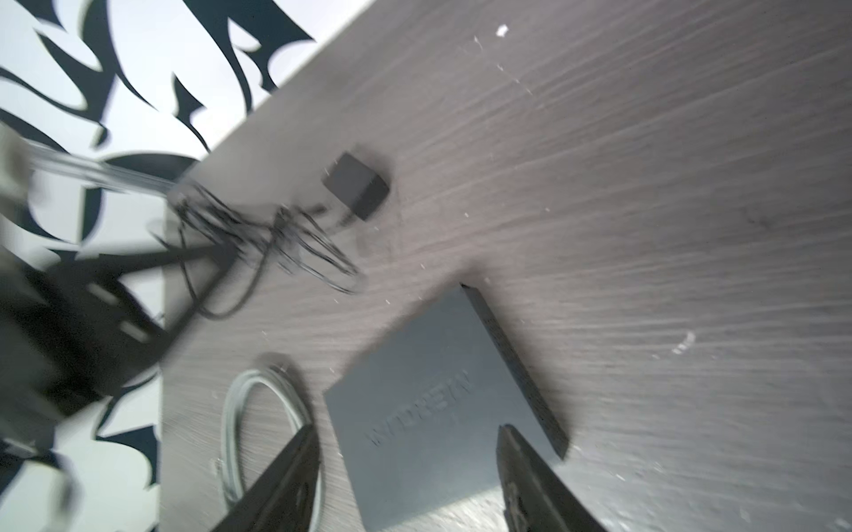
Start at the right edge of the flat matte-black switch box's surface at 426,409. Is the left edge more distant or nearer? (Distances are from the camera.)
more distant
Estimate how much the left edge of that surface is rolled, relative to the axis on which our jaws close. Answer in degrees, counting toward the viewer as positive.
-37
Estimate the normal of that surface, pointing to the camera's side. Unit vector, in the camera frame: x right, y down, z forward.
[-0.55, -0.08, -0.83]
